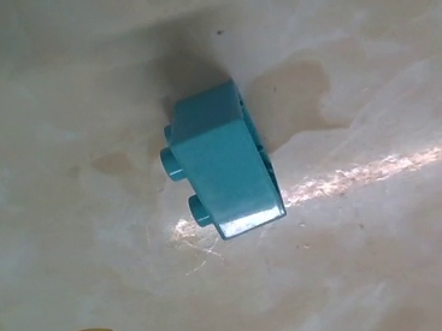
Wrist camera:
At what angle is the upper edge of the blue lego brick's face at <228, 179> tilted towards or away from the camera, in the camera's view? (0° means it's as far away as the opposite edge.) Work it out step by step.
Normal (right, down, forward): [0.04, 0.44, -0.90]
Result: 28° towards.

